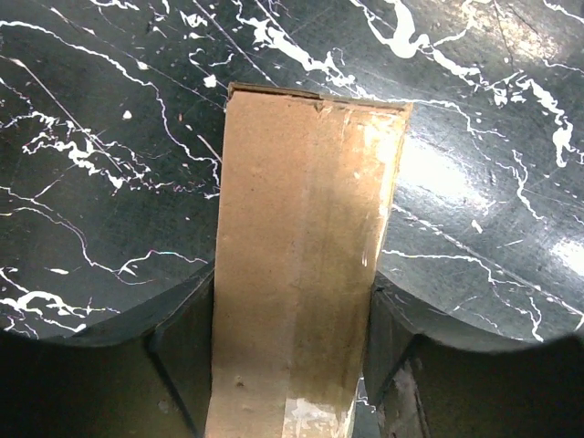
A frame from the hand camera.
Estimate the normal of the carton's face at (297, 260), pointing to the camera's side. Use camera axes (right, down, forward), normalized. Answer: (-0.06, 0.18, -0.98)
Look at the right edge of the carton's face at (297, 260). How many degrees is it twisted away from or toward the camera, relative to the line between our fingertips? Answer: 4 degrees toward
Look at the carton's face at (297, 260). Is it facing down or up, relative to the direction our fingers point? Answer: up
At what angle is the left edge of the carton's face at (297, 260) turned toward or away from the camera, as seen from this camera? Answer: 3 degrees away
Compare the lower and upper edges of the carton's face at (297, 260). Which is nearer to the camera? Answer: upper
